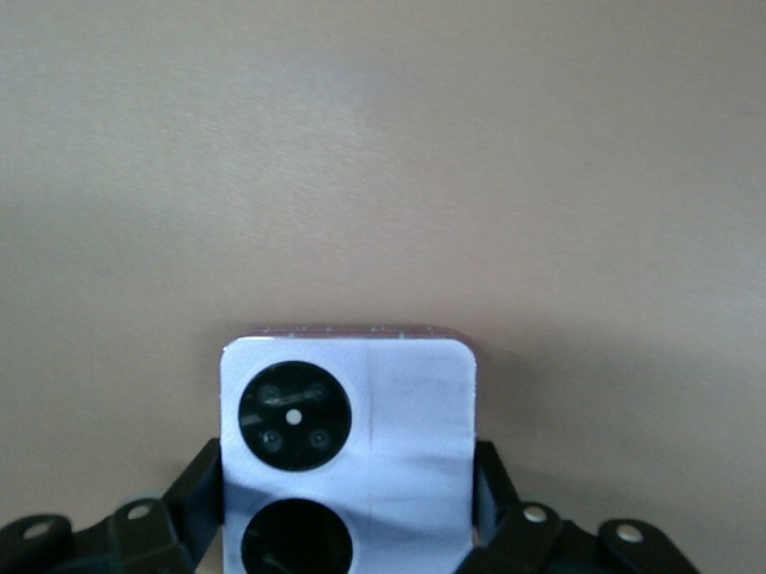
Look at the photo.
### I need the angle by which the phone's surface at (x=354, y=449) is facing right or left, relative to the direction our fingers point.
1° right

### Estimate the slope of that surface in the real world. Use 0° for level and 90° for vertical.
4°

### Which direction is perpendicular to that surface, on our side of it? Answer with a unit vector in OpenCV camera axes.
(0.02, 0.03, -1.00)

